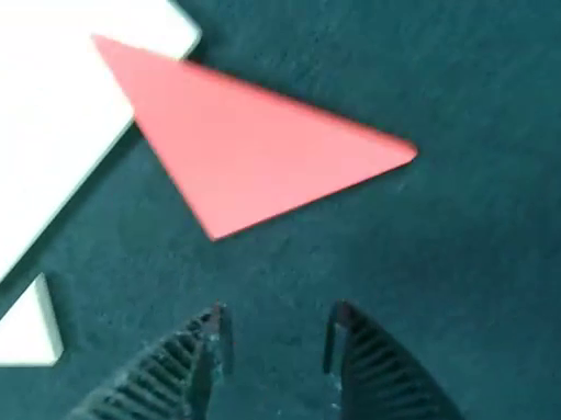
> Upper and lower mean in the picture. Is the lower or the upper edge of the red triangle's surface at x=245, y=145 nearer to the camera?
upper
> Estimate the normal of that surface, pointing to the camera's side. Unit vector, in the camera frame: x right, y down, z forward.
(0.02, 0.32, -0.95)
